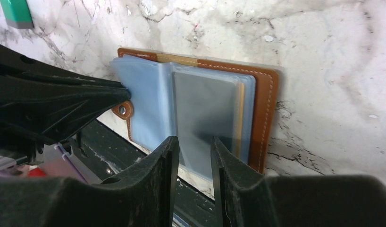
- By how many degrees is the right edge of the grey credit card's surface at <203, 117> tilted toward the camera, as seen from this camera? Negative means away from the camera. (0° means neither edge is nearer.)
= 38
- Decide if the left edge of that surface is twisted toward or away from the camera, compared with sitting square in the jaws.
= away
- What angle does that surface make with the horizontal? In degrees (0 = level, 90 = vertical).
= 1°
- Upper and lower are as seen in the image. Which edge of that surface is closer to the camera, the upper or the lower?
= upper
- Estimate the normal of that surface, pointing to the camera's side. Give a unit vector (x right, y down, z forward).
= x=-0.61, y=0.34, z=-0.72
